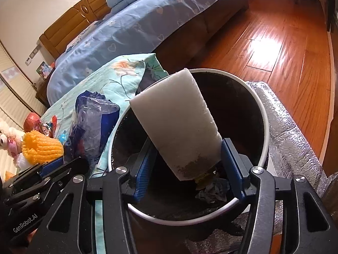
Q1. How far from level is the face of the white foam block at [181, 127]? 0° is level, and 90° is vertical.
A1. 58 deg.

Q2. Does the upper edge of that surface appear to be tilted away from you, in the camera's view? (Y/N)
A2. N

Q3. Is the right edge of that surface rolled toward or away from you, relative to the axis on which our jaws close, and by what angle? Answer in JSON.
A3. {"direction": "away", "degrees": 17}

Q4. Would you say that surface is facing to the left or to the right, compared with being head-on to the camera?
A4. Right.

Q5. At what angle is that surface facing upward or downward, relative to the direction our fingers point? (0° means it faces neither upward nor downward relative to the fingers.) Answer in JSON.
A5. {"direction": "up", "degrees": 11}

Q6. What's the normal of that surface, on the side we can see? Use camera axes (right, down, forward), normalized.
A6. (0.18, 0.23, -0.96)

